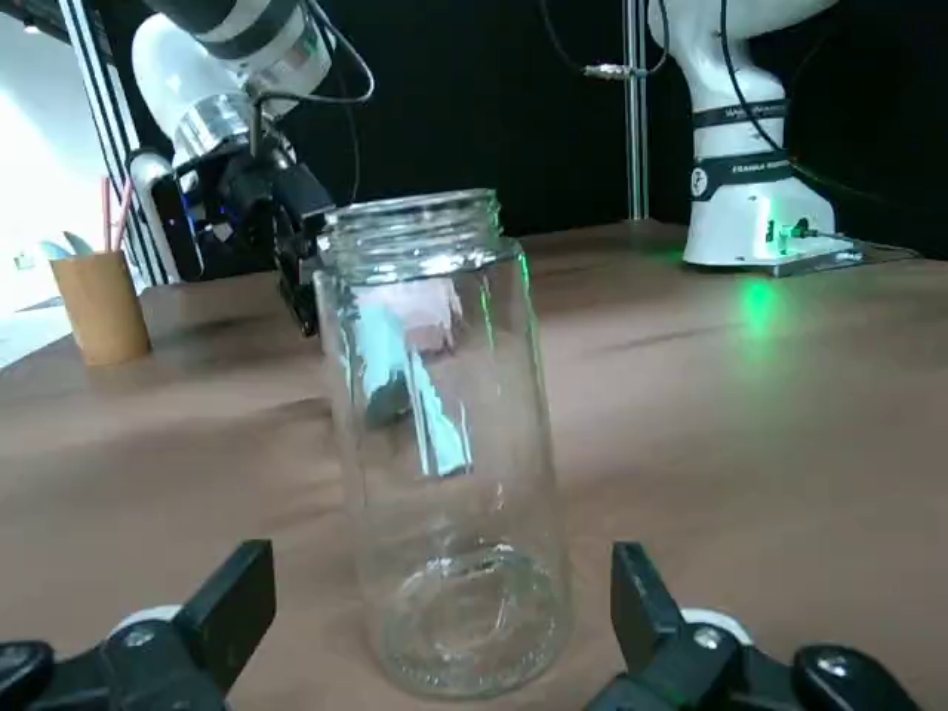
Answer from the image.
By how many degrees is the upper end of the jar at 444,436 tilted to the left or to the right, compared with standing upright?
0 degrees
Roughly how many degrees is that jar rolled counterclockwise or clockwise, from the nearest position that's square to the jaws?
CCW by 6 degrees
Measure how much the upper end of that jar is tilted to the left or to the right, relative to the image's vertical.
left by 8 degrees
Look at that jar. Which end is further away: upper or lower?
lower
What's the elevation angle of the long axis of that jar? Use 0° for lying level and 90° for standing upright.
86 degrees
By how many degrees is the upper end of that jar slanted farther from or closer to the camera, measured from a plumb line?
farther by 4 degrees
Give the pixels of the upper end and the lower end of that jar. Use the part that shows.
411,197 and 481,697
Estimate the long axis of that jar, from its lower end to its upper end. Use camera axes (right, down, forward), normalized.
x=-0.12, y=-0.96, z=-0.25
